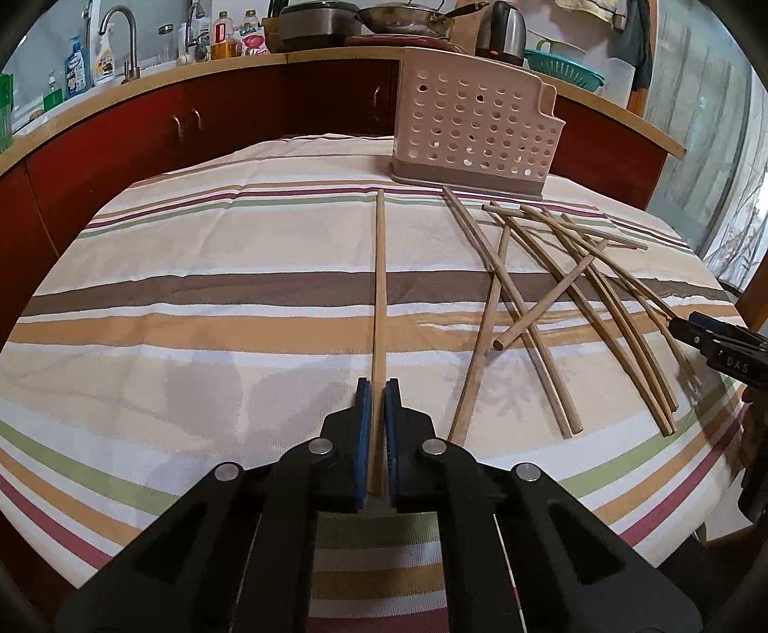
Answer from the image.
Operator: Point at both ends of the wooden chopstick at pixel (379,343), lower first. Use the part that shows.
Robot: (376,495) and (381,189)
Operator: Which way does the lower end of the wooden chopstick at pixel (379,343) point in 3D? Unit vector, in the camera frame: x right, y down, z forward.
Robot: x=0.00, y=0.74, z=-0.67
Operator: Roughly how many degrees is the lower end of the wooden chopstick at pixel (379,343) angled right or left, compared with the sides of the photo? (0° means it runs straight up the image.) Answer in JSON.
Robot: {"direction": "left", "degrees": 1}
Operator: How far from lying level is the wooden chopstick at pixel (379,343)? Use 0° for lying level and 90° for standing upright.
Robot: 0 degrees
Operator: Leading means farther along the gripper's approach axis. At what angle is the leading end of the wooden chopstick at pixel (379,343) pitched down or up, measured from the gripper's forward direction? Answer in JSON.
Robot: {"direction": "up", "degrees": 32}
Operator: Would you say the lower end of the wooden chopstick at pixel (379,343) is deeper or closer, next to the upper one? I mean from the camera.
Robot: closer
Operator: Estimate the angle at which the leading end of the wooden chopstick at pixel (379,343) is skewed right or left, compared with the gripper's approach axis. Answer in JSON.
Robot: {"direction": "right", "degrees": 1}
